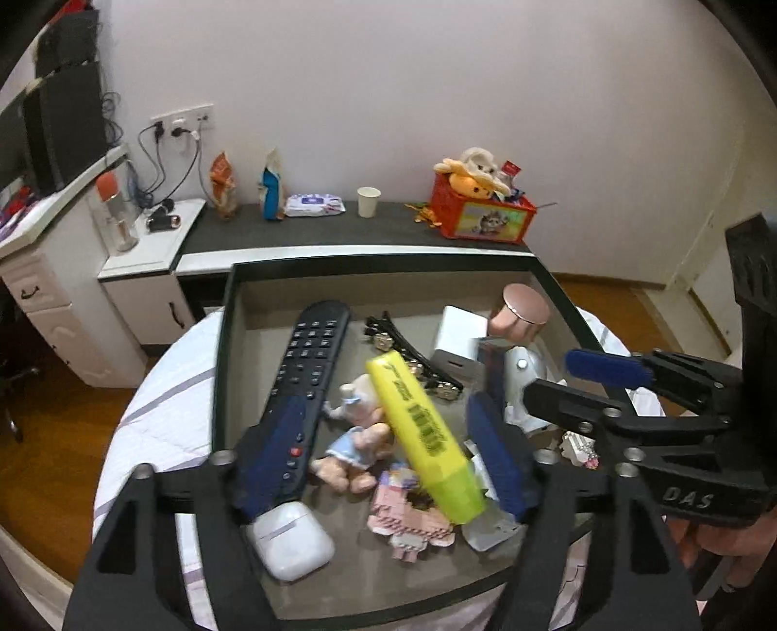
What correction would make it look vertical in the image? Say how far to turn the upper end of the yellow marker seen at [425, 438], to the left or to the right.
Turn it to the right by 29 degrees
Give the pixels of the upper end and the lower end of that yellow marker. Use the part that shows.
[380, 355] and [471, 520]
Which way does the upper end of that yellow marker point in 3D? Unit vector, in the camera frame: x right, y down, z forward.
[-0.45, -0.76, 0.47]
